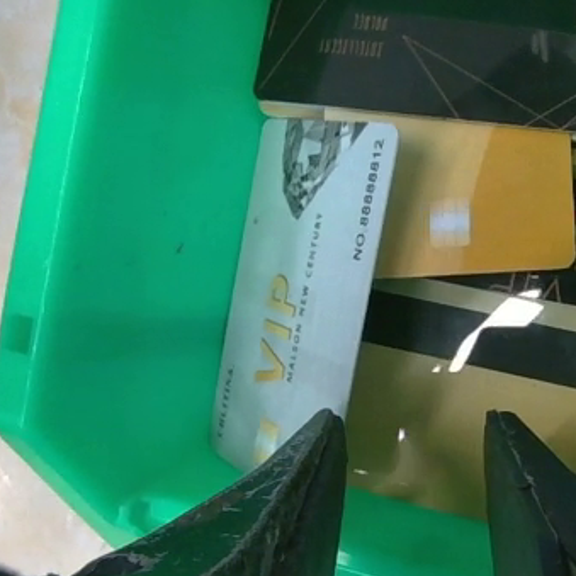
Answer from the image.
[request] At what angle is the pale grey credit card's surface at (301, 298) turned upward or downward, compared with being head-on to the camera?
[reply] Up by 5 degrees.
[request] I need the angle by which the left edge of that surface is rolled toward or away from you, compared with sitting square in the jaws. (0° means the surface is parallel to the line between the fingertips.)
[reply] Away by 37 degrees.
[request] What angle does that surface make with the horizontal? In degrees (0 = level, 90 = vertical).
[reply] 25 degrees.
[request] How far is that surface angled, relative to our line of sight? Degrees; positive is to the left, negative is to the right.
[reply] 47
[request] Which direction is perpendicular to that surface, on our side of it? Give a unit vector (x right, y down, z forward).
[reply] (-0.74, -0.06, -0.67)
